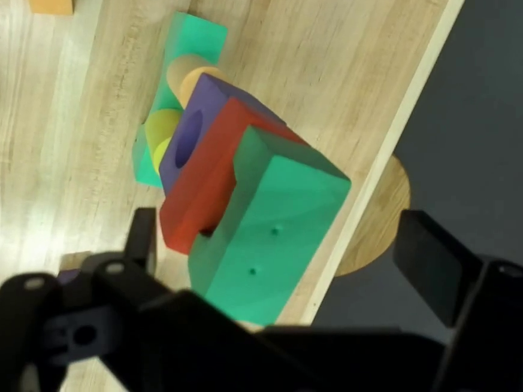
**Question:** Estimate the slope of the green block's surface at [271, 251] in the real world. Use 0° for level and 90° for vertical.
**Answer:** 5 degrees.

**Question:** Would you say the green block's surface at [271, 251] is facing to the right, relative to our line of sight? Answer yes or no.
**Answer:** Yes.

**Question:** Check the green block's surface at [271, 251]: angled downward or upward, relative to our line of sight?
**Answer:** Down.

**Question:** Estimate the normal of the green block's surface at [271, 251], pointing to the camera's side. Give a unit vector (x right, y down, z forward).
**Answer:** [0.27, 0.48, -0.83]

